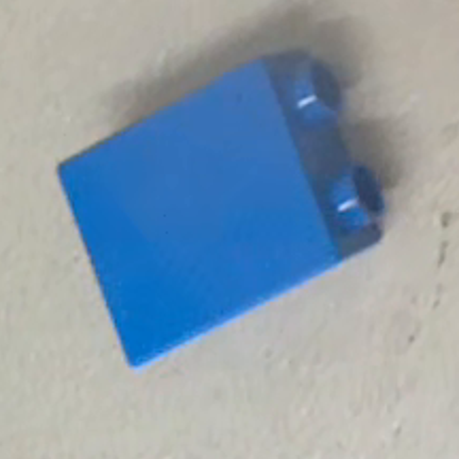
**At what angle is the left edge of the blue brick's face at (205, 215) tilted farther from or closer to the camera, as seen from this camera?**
farther by 29°

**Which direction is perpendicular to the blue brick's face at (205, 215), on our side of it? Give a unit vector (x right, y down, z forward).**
(-0.47, 0.15, -0.87)

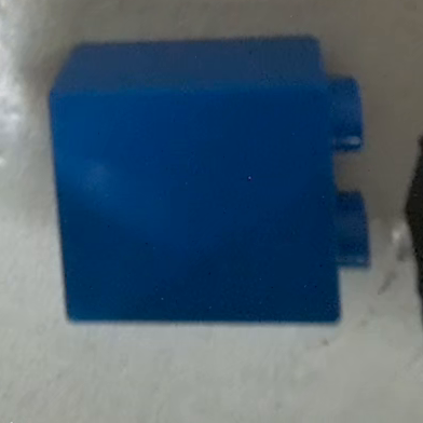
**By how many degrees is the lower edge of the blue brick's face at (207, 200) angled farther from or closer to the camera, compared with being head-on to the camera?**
farther by 31°

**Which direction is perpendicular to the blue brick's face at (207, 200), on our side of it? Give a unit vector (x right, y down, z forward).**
(-0.05, 0.52, -0.85)

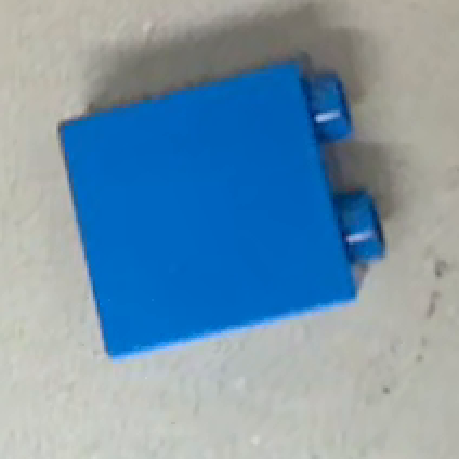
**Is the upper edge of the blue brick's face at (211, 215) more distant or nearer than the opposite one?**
nearer

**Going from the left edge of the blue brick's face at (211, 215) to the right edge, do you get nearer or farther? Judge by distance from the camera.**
nearer

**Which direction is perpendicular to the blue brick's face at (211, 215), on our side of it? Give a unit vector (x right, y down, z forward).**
(-0.17, 0.16, -0.97)

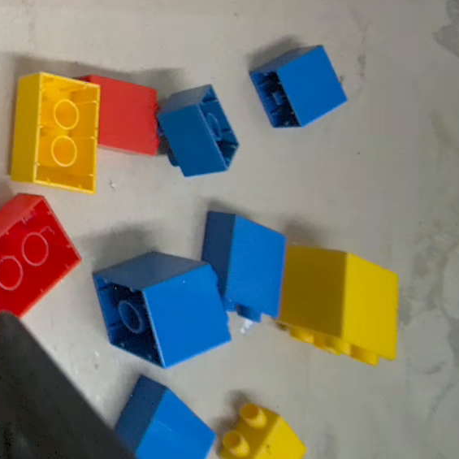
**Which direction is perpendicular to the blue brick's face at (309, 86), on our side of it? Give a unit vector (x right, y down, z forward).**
(0.73, 0.04, -0.68)

